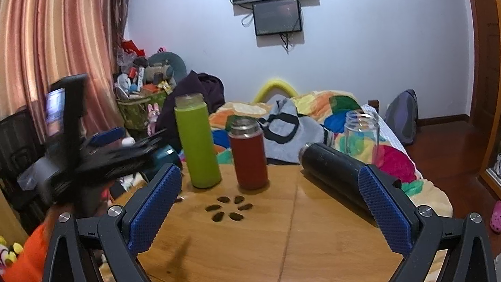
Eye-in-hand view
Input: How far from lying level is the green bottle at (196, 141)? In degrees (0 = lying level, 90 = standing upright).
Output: 88°
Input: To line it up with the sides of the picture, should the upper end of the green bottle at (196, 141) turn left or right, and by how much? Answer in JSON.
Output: {"turn": "right", "degrees": 11}
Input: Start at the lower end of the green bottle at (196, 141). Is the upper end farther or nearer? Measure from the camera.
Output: nearer
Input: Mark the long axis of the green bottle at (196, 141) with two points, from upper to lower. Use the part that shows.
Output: (188, 94) and (207, 187)
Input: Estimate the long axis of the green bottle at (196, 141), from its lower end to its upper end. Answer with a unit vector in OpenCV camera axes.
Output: [-0.12, -0.94, -0.32]
